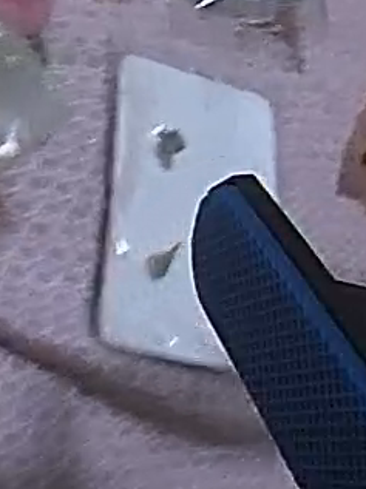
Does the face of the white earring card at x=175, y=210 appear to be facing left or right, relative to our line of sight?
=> Right
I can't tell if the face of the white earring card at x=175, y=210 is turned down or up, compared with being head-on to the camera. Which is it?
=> Up
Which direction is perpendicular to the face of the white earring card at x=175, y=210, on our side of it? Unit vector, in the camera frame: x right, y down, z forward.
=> [0.55, -0.29, -0.78]
